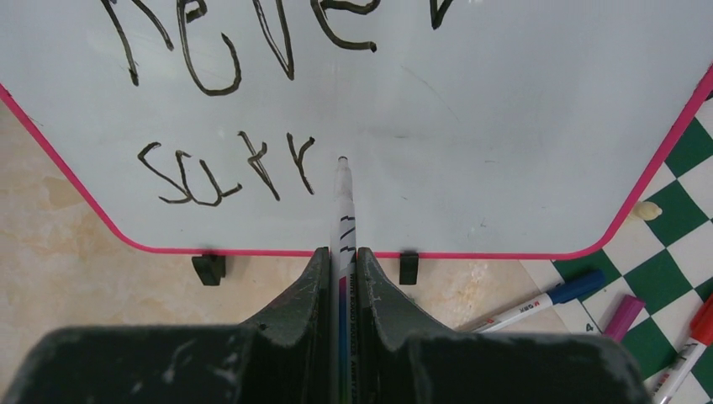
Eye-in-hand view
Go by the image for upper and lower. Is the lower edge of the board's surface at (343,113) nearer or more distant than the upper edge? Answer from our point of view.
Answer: More distant.
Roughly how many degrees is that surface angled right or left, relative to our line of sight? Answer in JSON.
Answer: {"direction": "left", "degrees": 6}
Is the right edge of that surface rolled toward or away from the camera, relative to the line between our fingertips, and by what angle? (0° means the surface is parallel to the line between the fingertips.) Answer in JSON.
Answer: {"direction": "toward", "degrees": 4}
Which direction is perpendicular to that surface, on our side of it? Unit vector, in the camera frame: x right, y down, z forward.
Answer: [-0.07, 0.71, -0.71]
